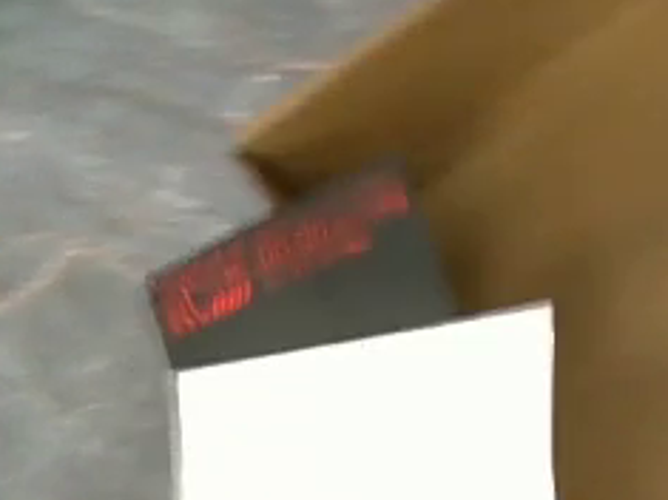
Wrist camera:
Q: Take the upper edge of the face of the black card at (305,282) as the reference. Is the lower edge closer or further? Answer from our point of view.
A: Closer
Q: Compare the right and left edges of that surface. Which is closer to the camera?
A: Right
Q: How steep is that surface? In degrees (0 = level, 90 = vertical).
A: 1 degree
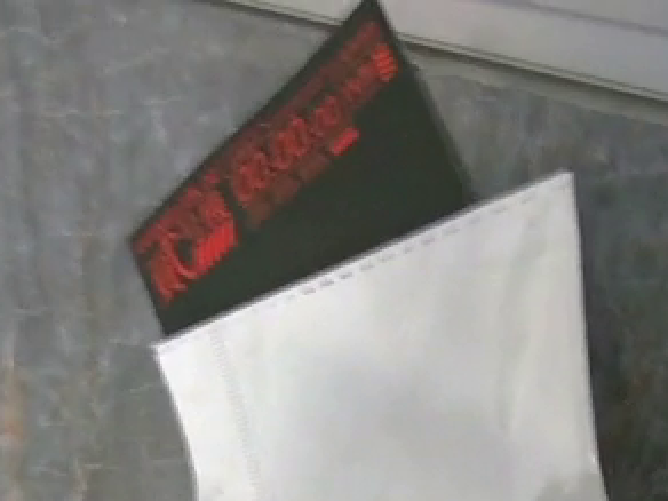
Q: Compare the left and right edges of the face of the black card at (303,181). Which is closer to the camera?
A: Right
